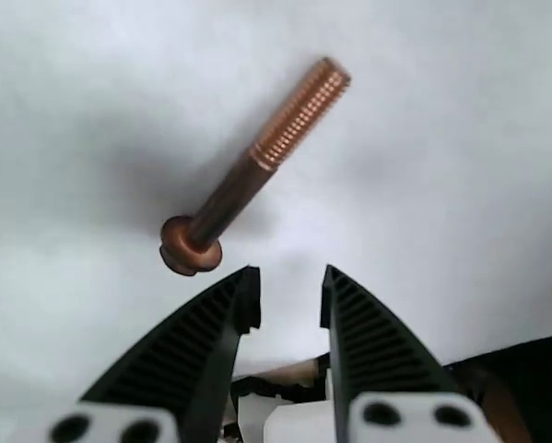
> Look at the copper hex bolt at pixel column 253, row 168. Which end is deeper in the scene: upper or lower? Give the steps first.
Ends: upper column 338, row 65; lower column 170, row 268
Axis, lower to upper (right, down, forward): [0.60, -0.63, -0.49]
Result: Lower.
